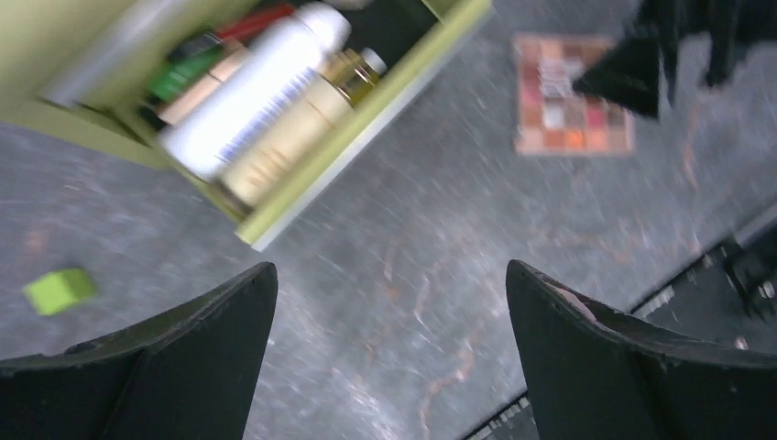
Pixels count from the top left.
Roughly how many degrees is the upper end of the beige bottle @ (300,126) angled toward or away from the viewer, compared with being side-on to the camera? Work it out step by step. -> Ends: upper (374,51); lower (226,202)
Axis, lower to upper (right, down, forward): (0.66, -0.74, 0.14)
Result: away by 10°
